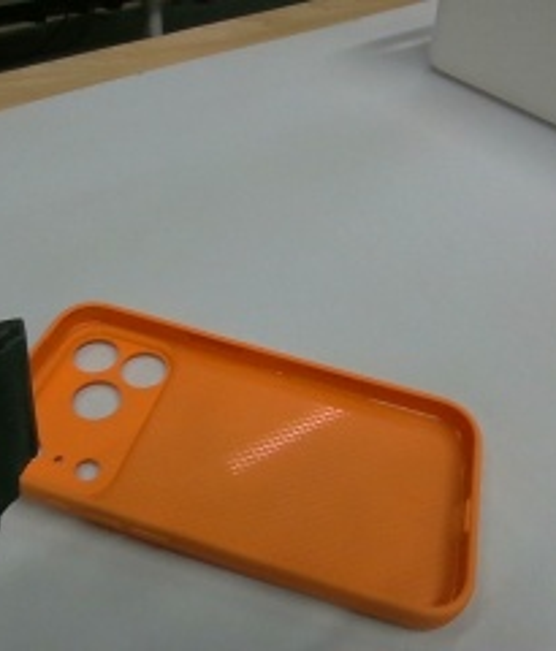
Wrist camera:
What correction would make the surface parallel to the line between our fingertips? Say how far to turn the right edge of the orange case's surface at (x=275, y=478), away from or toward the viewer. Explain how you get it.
Normal (right, down, forward): (0.08, -0.69, -0.72)
Line between the fingertips: (1.00, 0.01, 0.03)
Result: Turn it 3° toward the viewer.
